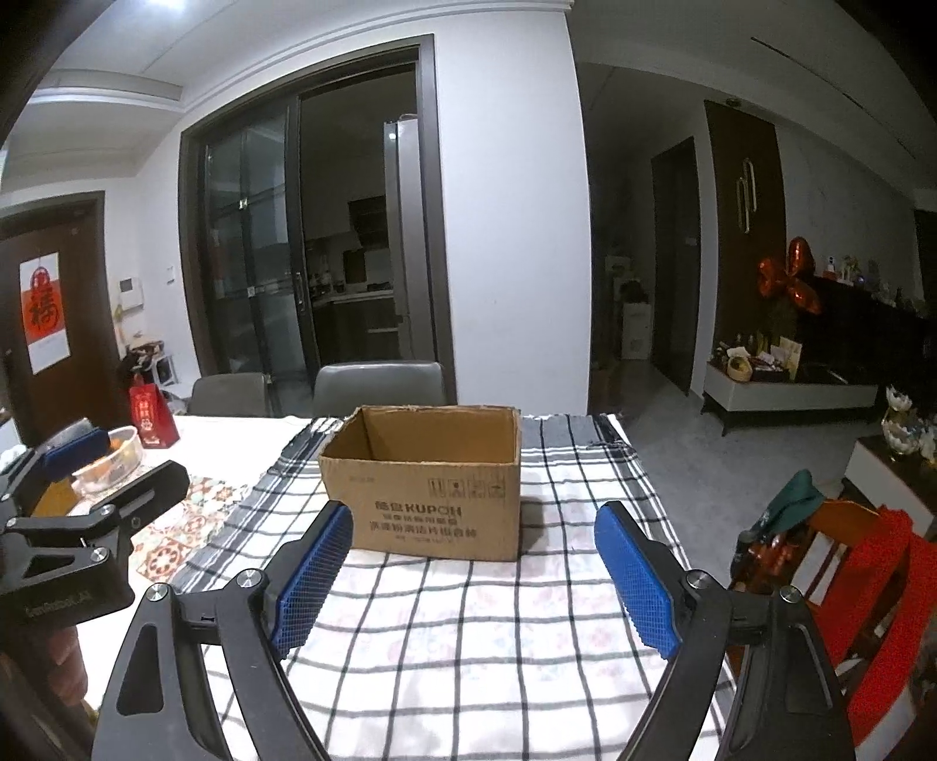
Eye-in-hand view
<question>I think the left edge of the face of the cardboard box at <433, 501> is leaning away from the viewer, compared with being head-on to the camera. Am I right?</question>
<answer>yes</answer>
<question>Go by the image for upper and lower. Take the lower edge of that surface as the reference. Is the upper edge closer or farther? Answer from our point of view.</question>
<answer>closer</answer>
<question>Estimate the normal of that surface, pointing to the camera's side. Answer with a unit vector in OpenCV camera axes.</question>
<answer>[-0.13, 0.36, -0.92]</answer>
